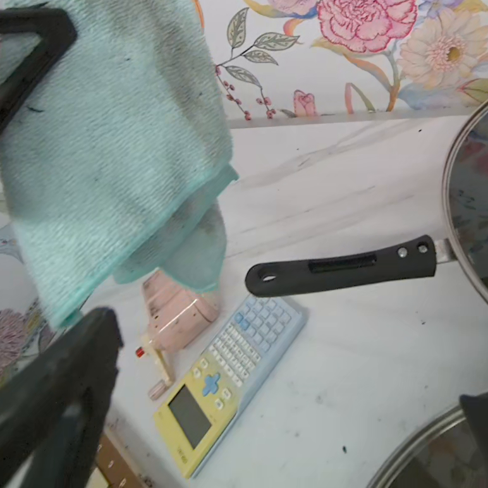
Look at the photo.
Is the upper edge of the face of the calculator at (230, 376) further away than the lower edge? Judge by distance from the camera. yep
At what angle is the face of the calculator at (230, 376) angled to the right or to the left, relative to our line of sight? 34° to the left
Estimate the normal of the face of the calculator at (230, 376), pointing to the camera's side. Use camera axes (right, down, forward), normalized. [-0.50, -0.54, -0.68]
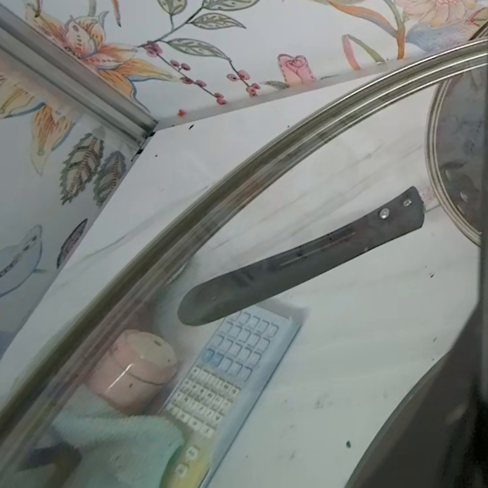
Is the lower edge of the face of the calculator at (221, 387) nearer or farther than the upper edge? nearer
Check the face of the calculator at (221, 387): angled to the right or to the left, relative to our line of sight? to the left
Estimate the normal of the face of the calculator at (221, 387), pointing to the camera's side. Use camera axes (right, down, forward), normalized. [-0.65, -0.47, -0.60]
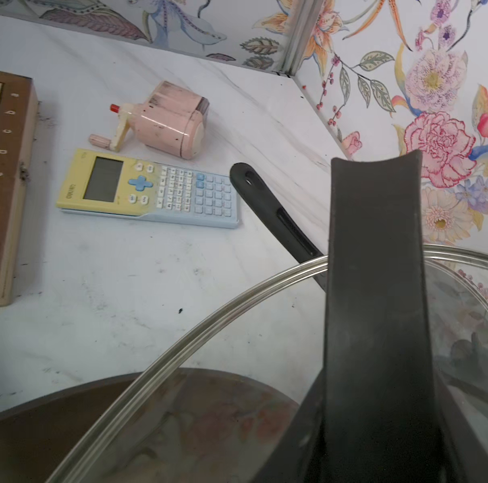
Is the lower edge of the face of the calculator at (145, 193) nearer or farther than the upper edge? nearer
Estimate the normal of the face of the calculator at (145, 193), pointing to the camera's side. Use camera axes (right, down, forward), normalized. [0.17, -0.54, -0.83]
